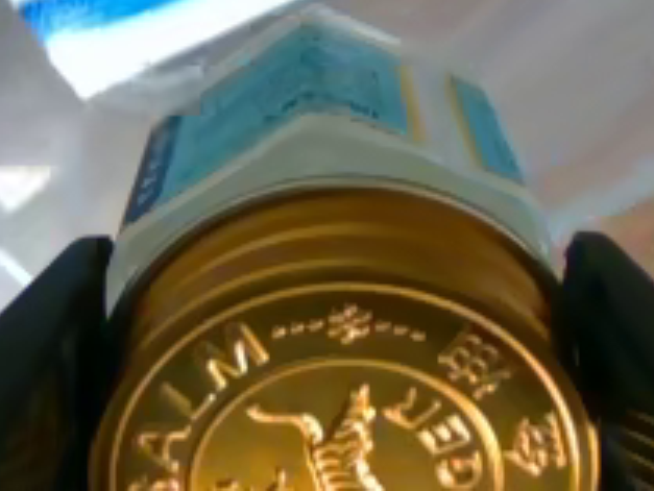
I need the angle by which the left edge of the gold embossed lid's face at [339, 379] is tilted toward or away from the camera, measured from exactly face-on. toward the camera by 1°
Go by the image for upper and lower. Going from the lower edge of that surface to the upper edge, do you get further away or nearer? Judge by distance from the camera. nearer
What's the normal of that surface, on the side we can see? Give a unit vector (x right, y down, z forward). [0.00, 0.38, -0.92]
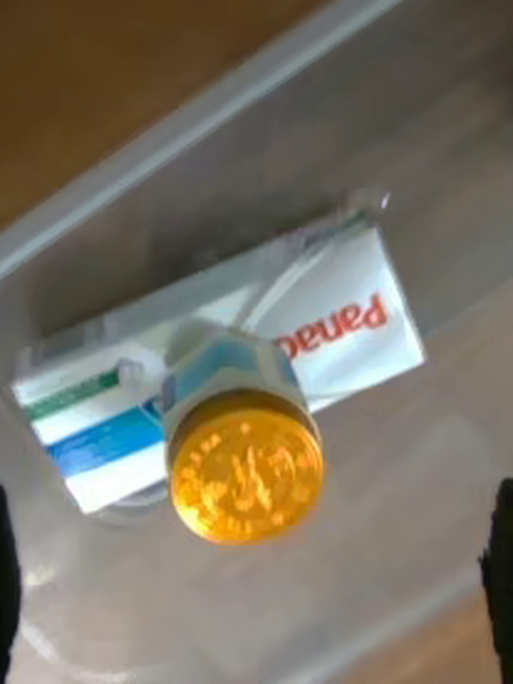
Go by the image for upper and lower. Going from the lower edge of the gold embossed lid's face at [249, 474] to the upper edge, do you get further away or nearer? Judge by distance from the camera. nearer
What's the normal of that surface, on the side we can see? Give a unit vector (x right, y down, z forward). [0.07, 0.31, -0.95]
